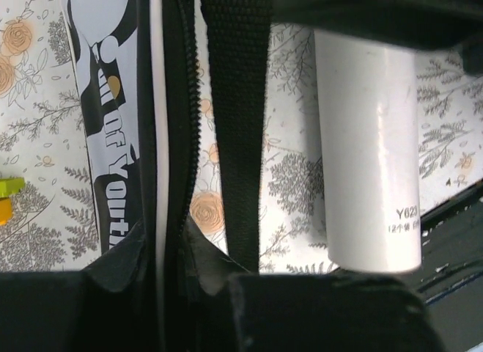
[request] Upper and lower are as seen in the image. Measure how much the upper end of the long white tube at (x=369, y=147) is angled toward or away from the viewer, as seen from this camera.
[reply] Toward the viewer by 5 degrees.
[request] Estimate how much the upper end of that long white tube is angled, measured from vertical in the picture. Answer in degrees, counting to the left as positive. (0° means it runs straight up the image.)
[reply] 4
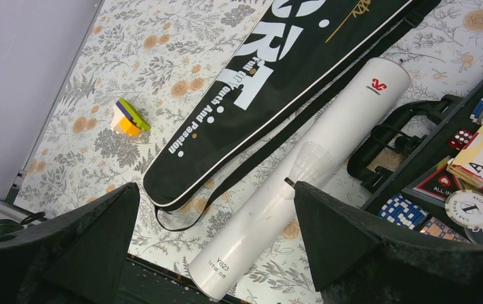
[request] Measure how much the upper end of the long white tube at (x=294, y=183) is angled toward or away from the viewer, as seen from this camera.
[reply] Away from the viewer by 7 degrees.
